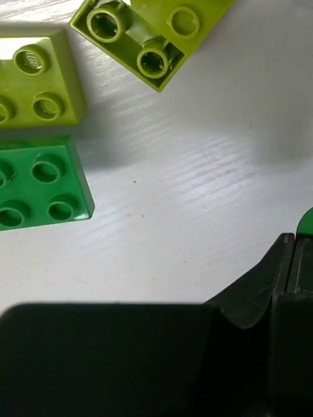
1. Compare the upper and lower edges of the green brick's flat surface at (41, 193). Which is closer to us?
Upper.
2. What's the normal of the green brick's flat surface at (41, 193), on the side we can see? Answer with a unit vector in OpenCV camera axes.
(0.00, 0.52, -0.85)
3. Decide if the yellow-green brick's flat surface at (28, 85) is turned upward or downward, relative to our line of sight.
Down.
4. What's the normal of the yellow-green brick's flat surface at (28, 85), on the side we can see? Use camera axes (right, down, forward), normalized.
(0.03, 0.53, -0.85)
